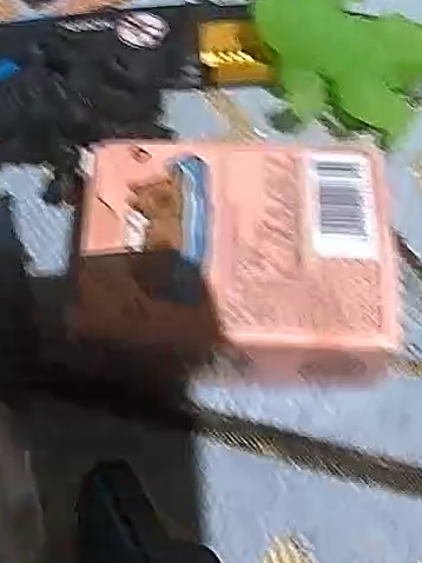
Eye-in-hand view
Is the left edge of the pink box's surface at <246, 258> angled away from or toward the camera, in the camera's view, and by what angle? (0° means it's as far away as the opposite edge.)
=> toward by 3 degrees
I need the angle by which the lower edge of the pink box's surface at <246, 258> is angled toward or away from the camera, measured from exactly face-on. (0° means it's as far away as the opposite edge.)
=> toward by 27 degrees
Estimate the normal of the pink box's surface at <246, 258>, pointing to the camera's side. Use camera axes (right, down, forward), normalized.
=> [0.00, -0.43, -0.90]
